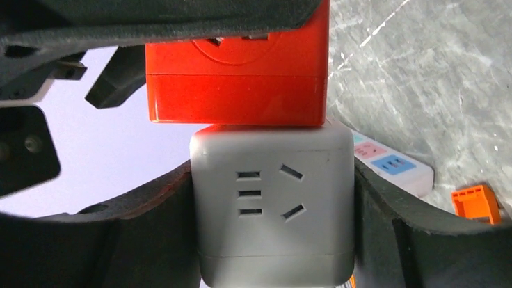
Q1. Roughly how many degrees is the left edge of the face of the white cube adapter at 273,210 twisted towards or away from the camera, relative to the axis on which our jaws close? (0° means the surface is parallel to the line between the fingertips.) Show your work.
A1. Normal (right, down, forward): (-0.12, 0.15, -0.98)
Line between the fingertips: (0.99, 0.02, -0.13)
Result: towards the camera by 1°

